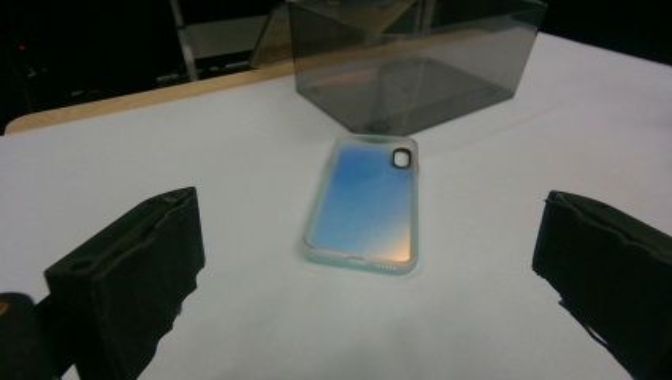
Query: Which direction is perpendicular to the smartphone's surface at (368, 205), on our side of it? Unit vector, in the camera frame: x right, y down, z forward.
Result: [0.01, -0.78, -0.63]
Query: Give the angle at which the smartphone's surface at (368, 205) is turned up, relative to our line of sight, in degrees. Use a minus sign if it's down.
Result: 49
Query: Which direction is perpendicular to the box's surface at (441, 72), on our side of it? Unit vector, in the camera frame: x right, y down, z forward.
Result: [0.54, 0.53, -0.65]
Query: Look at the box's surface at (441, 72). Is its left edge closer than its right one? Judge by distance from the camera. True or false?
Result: true
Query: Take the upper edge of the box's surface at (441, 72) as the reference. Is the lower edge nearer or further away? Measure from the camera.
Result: further away
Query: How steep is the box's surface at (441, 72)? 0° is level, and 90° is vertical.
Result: 89°
